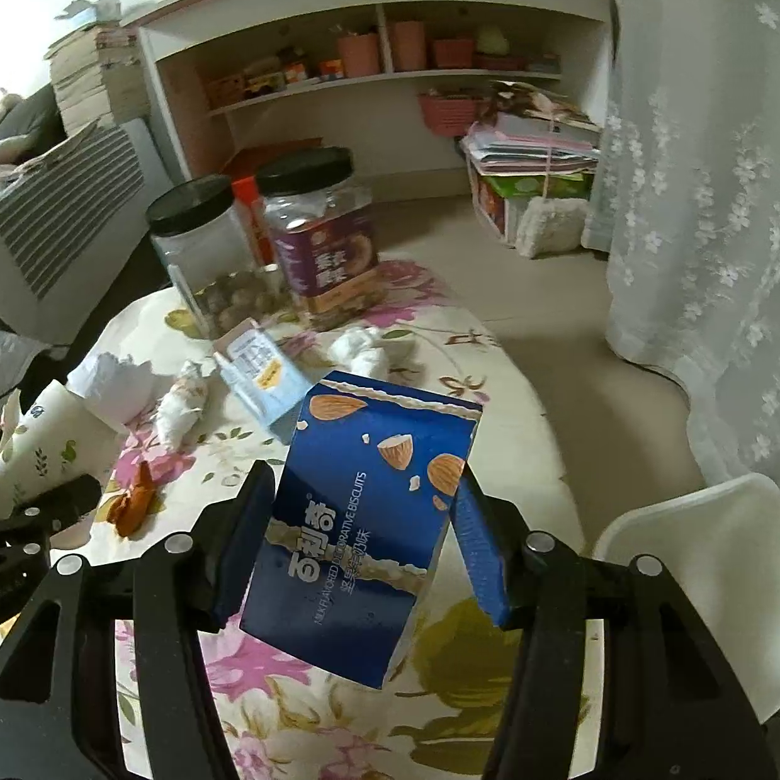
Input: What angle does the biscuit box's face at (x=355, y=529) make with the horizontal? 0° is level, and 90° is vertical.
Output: 26 degrees
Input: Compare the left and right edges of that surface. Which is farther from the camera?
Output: left
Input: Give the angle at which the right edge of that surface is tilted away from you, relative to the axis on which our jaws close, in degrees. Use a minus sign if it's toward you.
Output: -16
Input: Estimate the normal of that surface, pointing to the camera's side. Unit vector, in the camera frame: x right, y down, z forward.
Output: (-0.20, -0.23, -0.95)
